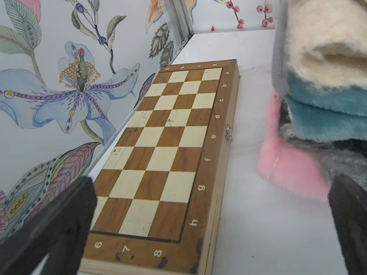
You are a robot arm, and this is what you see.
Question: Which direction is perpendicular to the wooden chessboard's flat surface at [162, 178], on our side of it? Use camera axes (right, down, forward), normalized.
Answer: [-0.30, -0.66, -0.69]

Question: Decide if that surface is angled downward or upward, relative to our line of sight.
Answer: upward

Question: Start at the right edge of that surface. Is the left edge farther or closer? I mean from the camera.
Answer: farther

